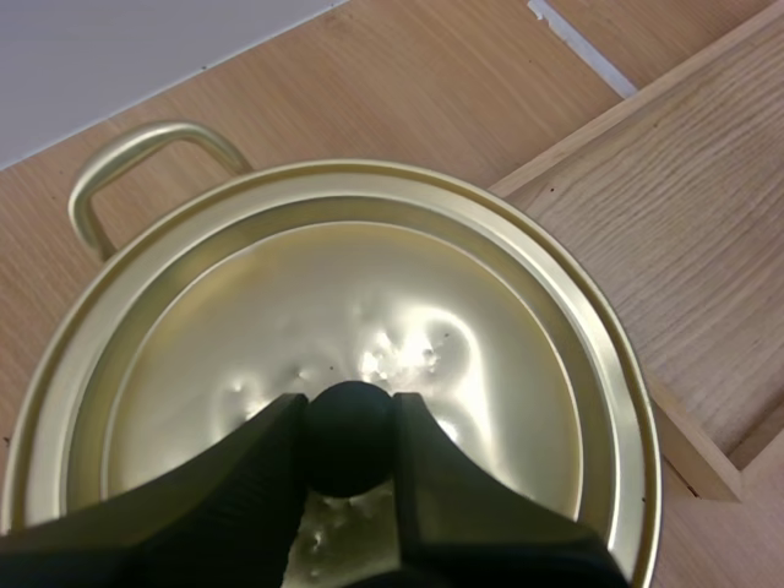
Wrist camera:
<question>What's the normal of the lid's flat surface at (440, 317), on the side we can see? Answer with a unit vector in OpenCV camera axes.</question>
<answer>(0.05, -0.29, -0.96)</answer>
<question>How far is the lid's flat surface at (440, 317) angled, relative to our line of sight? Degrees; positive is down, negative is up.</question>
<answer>-14</answer>
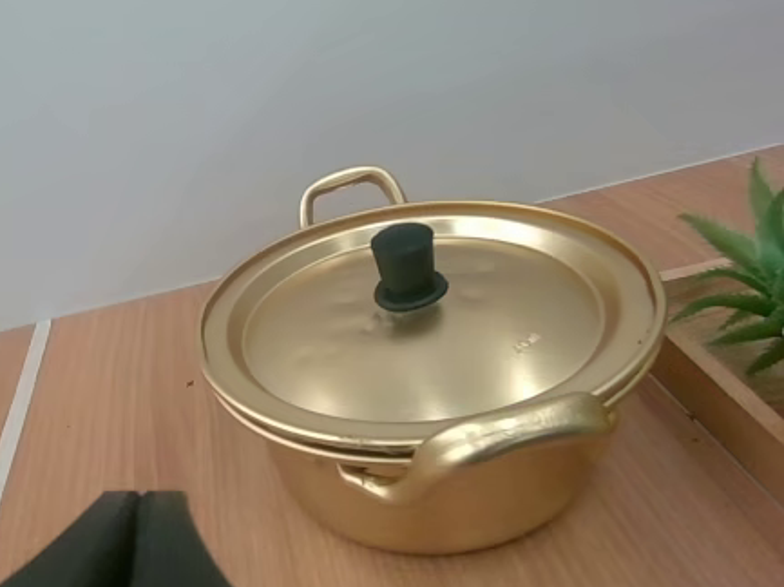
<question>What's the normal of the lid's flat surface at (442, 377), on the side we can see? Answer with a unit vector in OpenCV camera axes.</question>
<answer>(-0.14, -0.86, -0.49)</answer>
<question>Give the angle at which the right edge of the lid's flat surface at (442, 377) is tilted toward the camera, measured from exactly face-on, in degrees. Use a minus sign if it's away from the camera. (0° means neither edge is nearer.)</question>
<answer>9</answer>
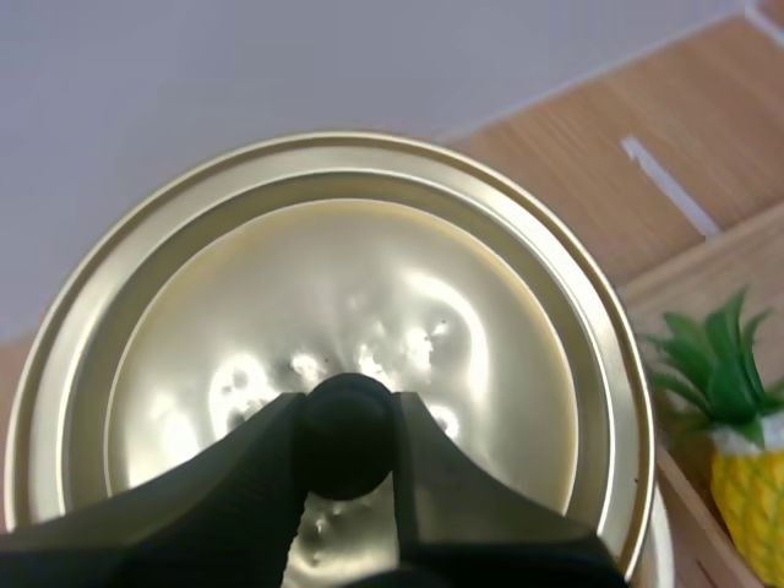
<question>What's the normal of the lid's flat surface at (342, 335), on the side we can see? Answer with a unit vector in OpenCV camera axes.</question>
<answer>(0.02, -0.18, -0.98)</answer>
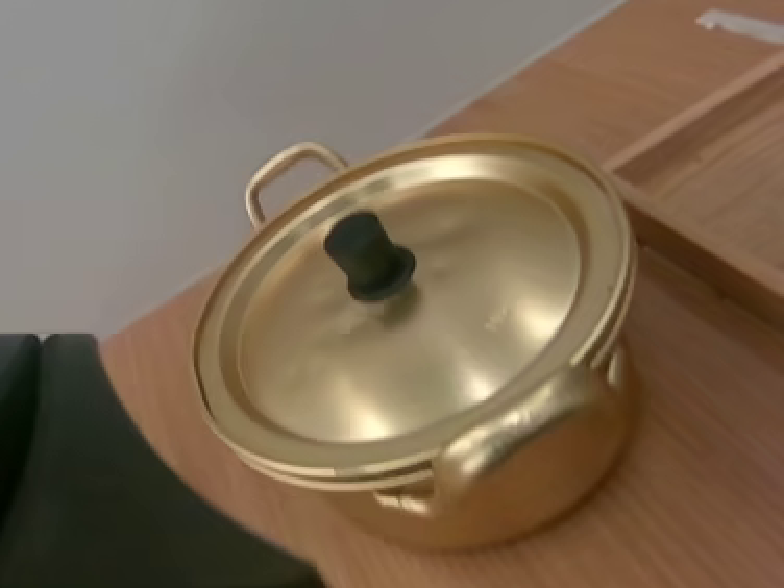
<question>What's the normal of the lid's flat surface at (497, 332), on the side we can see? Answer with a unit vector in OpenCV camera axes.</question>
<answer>(-0.42, -0.67, -0.61)</answer>
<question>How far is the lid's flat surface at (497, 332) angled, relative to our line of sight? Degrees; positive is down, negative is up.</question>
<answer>-43</answer>
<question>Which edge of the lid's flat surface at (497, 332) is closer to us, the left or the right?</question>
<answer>The right edge</answer>
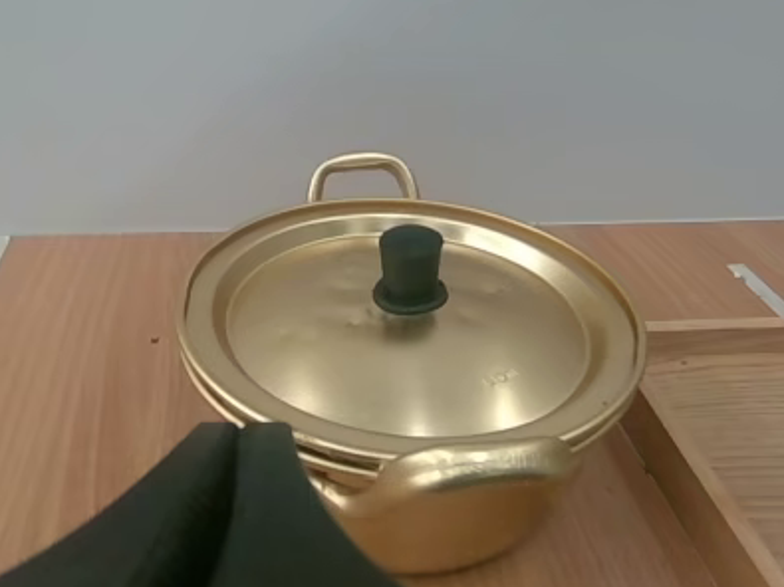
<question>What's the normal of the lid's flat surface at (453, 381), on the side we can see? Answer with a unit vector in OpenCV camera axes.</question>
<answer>(0.05, -0.84, -0.54)</answer>
